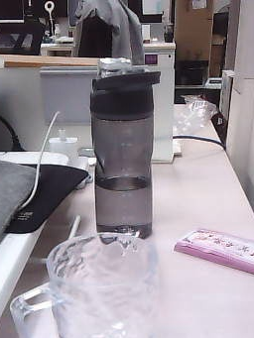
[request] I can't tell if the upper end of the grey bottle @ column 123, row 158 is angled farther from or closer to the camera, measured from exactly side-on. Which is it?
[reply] closer to the camera
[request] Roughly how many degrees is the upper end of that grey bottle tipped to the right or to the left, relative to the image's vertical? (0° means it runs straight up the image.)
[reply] 0 degrees
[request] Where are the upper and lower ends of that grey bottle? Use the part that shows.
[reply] column 122, row 72 and column 123, row 237
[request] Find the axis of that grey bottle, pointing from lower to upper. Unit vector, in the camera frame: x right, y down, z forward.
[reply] (0.00, -0.95, -0.32)
